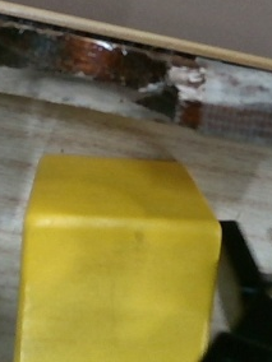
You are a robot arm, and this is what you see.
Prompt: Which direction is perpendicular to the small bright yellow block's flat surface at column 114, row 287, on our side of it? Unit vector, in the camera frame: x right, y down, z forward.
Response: x=0.10, y=0.34, z=-0.94

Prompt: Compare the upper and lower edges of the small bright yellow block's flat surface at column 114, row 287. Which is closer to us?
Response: upper

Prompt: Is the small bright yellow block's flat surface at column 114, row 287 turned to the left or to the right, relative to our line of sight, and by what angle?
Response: 4 degrees right

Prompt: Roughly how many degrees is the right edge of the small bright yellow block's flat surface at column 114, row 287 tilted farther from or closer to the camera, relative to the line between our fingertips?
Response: 5 degrees farther

